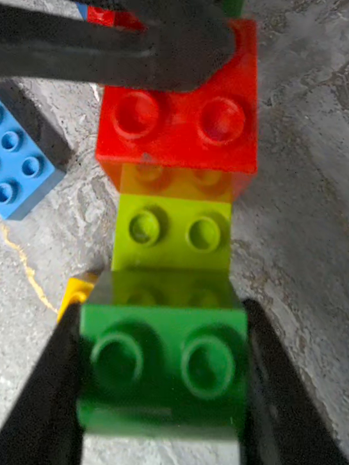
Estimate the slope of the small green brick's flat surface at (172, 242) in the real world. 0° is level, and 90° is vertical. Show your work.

Normal (right, down, forward): [-0.04, 0.15, -0.99]
Up: [-0.04, -0.01, -1.00]
Result: 9 deg

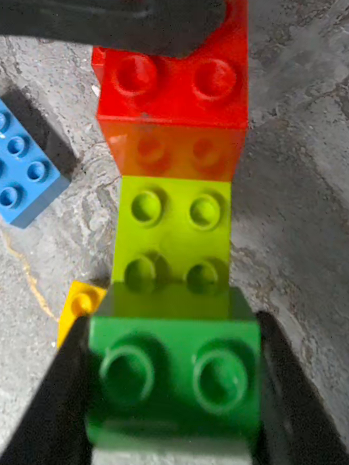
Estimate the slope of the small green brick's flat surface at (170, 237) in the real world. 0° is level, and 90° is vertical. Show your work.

Normal (right, down, forward): [-0.04, -0.01, -1.00]
Up: [-0.05, -0.10, -0.99]
Result: 5 deg

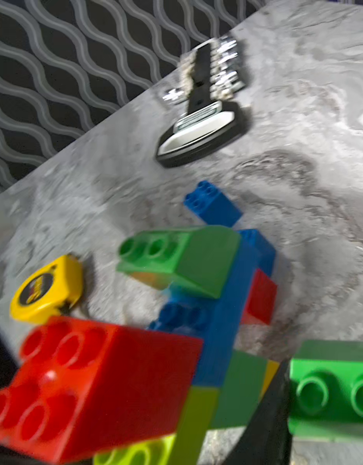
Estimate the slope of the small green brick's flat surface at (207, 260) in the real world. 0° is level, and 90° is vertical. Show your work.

Normal (right, down, forward): [0.64, 0.01, -0.77]
Up: [-0.63, -0.51, -0.59]
Result: 87 deg

